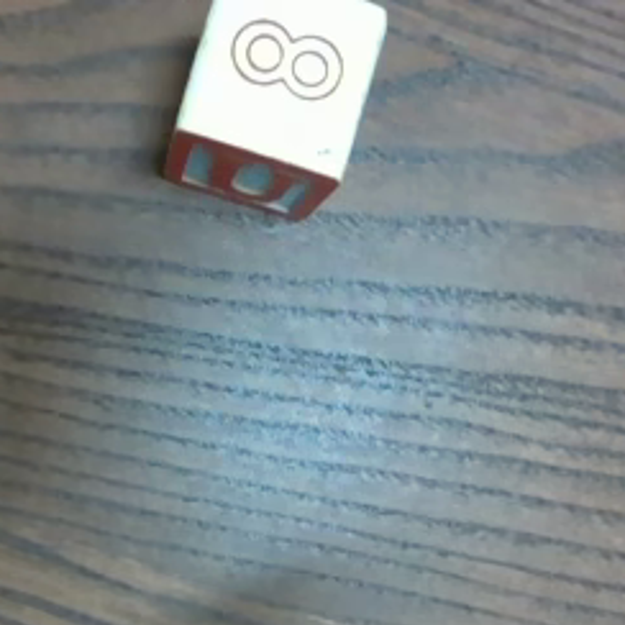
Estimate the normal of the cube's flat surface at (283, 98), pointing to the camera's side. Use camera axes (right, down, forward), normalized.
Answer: [0.23, -0.08, -0.97]
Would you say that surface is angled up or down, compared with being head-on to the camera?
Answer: up
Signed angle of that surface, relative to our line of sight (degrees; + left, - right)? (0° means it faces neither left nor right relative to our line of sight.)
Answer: -12
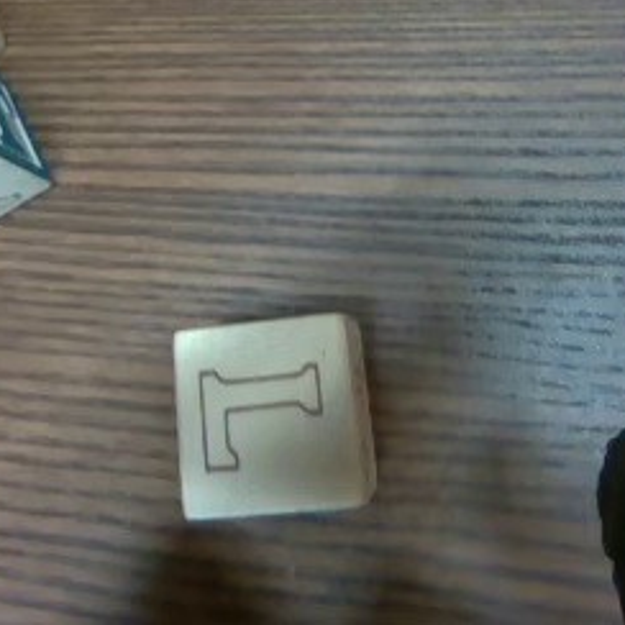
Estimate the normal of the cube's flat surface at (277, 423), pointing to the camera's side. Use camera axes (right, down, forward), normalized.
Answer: [-0.14, -0.10, -0.99]
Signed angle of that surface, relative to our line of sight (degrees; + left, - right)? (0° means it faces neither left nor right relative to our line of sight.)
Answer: 10
